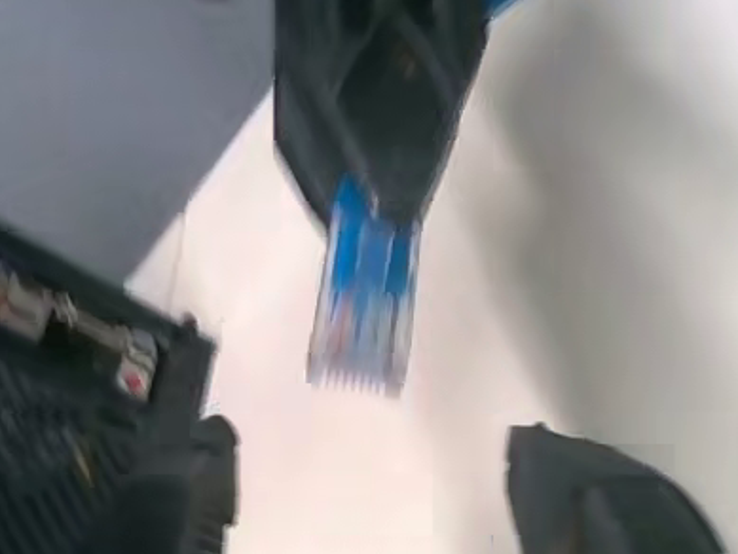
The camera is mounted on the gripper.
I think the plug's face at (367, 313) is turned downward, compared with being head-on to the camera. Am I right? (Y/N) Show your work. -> Normal (right, down, forward): [-0.04, -0.52, -0.85]
Result: N
